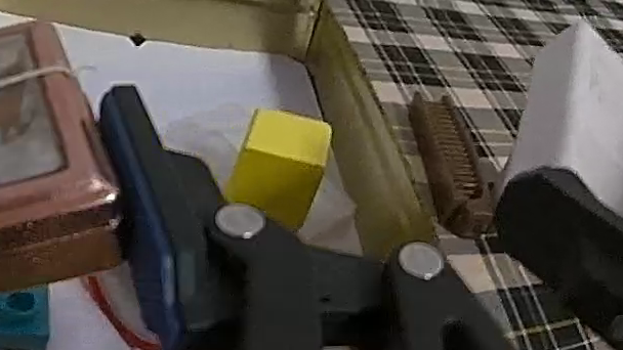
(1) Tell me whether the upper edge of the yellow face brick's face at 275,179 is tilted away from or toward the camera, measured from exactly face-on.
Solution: toward
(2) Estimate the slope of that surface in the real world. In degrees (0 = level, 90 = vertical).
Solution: 89 degrees
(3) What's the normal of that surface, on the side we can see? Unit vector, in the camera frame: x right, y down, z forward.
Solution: [0.01, 0.61, -0.79]
